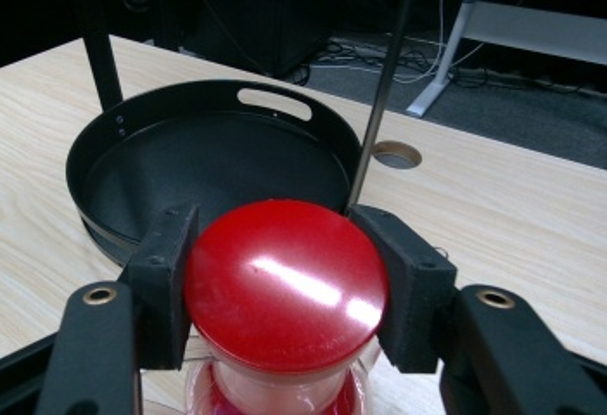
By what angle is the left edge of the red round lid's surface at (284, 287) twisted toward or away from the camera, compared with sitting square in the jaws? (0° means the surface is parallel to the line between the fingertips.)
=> Away from the camera by 2°
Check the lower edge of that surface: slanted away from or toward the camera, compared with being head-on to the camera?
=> Toward the camera
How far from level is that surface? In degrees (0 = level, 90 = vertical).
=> 2°
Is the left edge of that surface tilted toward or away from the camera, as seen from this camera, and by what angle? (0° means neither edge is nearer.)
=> Toward the camera by 4°
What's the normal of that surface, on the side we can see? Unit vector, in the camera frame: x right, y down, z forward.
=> [0.09, -0.71, -0.70]
